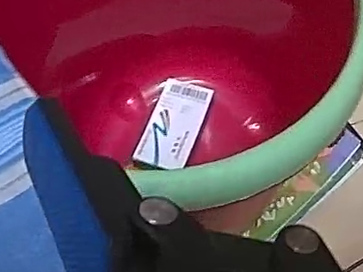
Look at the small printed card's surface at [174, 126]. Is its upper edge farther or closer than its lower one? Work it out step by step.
Normal (right, down, forward): (0.08, -0.40, -0.92)
Result: Farther.
